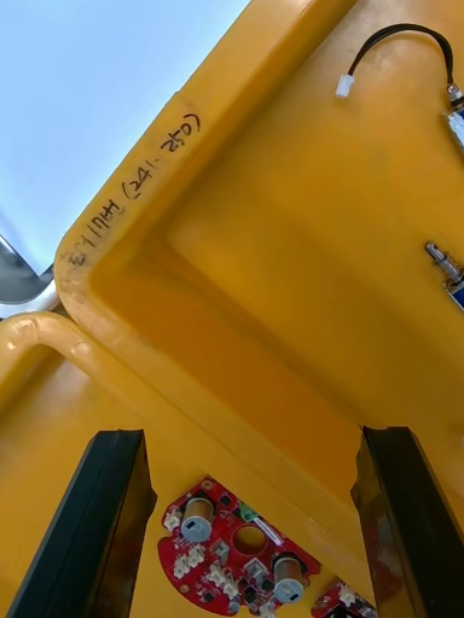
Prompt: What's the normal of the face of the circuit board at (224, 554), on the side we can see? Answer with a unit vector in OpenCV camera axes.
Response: [-0.04, 0.31, -0.95]

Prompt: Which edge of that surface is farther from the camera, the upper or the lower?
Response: Lower

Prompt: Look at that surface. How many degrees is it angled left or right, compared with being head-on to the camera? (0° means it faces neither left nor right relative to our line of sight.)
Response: 3 degrees left

